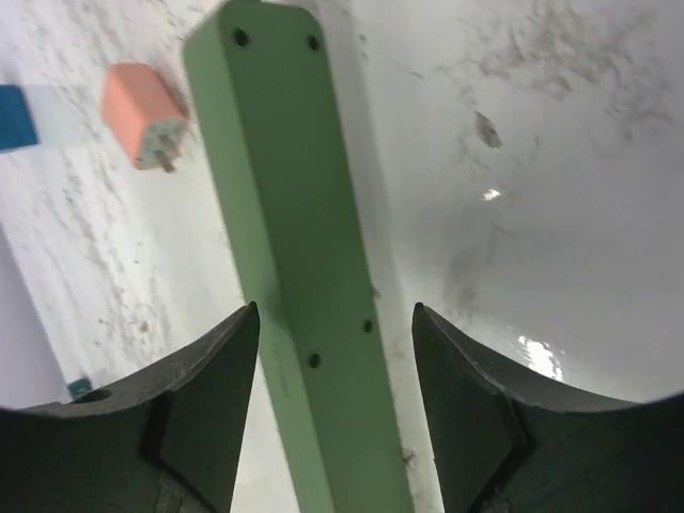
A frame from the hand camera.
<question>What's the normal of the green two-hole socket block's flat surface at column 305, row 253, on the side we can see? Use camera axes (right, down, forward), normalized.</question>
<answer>[0.69, 0.02, -0.72]</answer>
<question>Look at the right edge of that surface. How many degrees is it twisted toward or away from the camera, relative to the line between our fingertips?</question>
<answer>away by 43 deg</answer>
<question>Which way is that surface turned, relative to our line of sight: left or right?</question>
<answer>right</answer>
